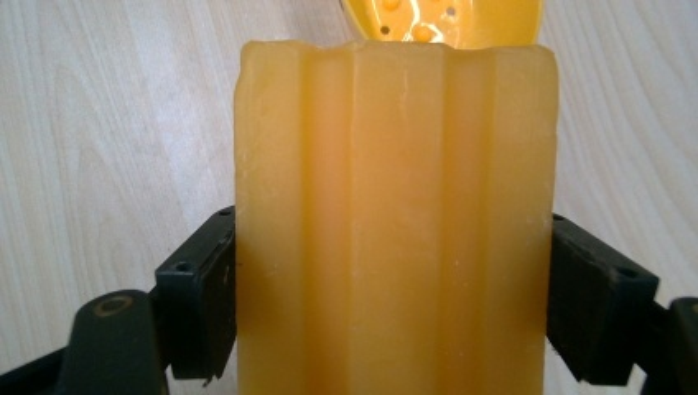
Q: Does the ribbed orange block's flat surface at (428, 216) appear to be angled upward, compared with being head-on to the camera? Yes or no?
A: no
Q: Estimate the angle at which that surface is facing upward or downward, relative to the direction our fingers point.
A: 13 degrees up
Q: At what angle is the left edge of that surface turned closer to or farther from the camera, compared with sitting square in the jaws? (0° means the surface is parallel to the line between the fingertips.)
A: 3 degrees closer
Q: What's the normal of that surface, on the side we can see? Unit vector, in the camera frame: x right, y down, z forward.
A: x=0.06, y=0.09, z=-0.99
